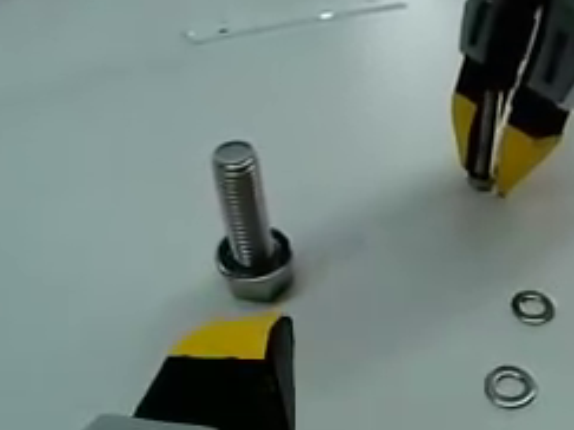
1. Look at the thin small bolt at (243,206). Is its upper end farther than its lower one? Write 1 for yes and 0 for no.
0
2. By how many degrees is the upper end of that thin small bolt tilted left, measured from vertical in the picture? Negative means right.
12
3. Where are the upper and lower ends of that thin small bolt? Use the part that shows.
(231,141) and (258,269)
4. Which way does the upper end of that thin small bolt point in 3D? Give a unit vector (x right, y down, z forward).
[-0.13, -0.81, -0.57]
